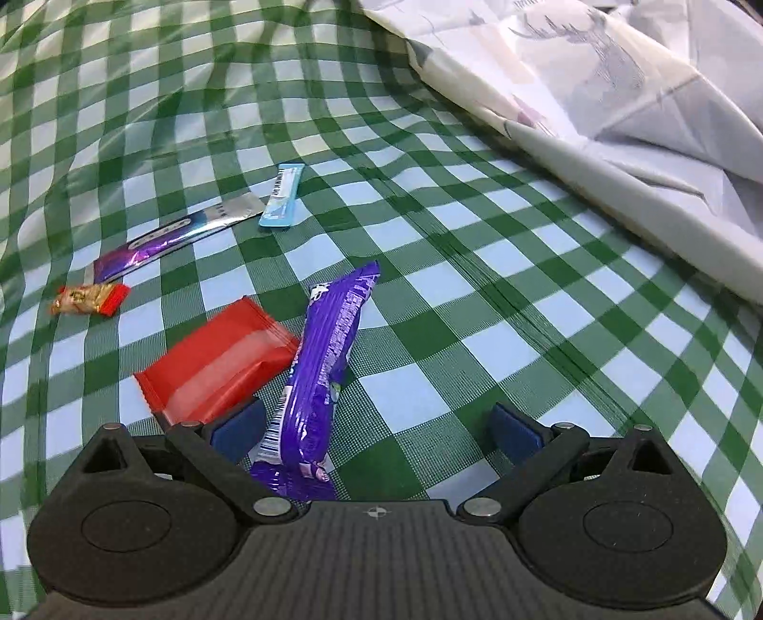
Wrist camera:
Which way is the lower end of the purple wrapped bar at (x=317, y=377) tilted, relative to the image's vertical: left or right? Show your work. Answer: Ends: lower (x=286, y=499); upper (x=351, y=255)
Result: Left.
